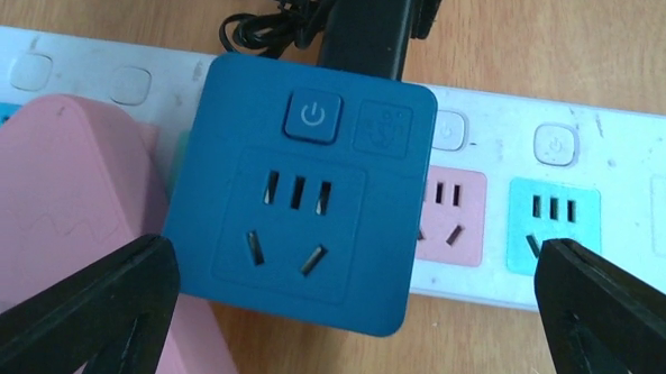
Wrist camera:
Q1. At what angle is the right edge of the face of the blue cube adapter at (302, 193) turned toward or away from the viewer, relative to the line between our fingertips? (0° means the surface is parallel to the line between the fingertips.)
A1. 1° toward

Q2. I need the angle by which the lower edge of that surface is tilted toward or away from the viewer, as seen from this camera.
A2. 4° toward

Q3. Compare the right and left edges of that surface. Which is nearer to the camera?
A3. Right

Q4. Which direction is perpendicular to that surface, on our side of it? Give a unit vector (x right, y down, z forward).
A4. [-0.07, -0.08, -0.99]

